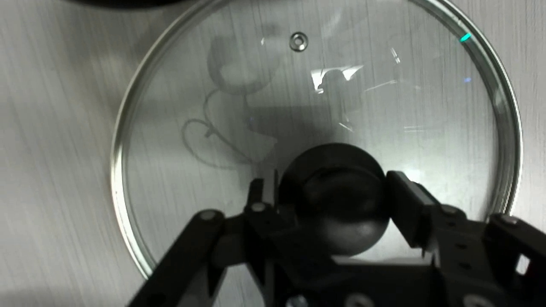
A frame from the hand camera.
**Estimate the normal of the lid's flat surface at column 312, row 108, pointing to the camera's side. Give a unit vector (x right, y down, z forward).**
(0.07, 0.20, -0.98)

